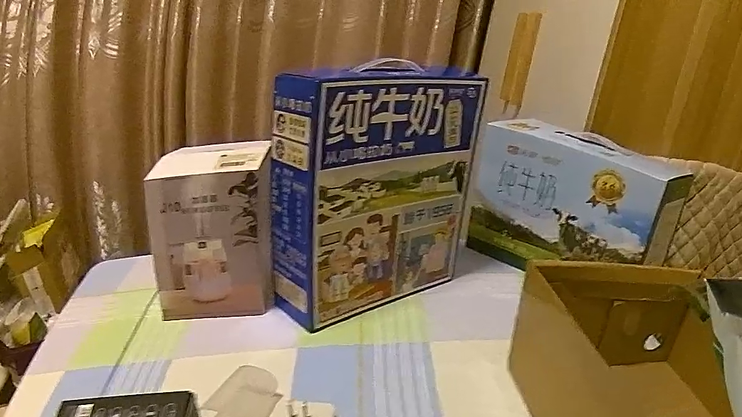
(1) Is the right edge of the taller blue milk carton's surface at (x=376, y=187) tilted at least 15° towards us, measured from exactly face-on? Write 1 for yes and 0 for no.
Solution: 0
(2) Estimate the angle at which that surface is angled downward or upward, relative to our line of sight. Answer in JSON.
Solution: {"direction": "down", "degrees": 20}
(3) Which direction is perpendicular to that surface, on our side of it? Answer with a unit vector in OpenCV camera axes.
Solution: [0.58, 0.29, -0.76]
